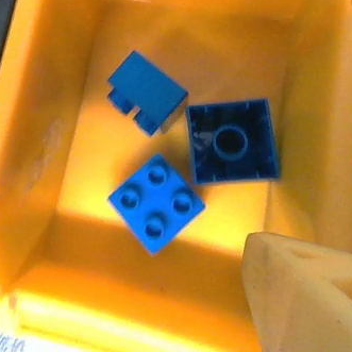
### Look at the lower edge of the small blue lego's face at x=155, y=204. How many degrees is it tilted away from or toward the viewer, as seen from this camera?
toward by 1°

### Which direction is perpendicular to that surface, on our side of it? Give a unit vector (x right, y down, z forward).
[0.02, -0.08, -1.00]

